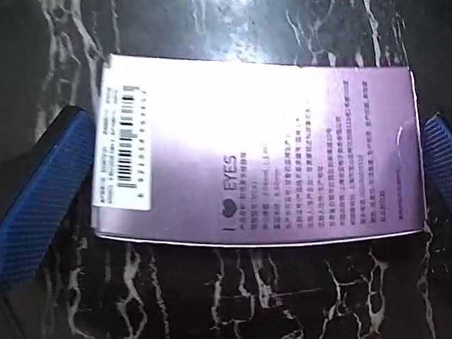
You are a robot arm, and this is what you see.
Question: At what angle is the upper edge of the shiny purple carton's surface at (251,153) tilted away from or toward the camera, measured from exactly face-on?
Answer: 7° away

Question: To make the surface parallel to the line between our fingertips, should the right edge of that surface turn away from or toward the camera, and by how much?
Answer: Turn it 5° toward the camera

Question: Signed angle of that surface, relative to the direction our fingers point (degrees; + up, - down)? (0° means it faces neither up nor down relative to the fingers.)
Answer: 45

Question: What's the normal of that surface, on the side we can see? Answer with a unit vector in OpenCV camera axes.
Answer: x=0.04, y=-0.09, z=-1.00

